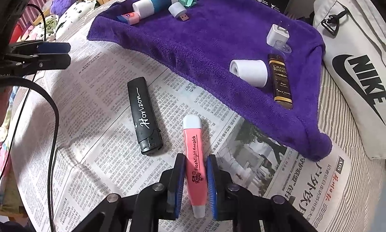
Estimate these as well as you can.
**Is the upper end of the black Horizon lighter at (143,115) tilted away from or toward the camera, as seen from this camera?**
away

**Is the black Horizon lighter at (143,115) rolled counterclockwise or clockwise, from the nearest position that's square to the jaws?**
counterclockwise

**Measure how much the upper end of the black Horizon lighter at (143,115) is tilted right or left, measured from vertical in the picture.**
12 degrees left

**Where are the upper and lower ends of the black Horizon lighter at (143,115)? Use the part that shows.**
(136,77) and (152,152)

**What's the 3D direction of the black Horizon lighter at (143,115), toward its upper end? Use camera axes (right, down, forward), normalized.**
[-0.33, -0.87, 0.36]

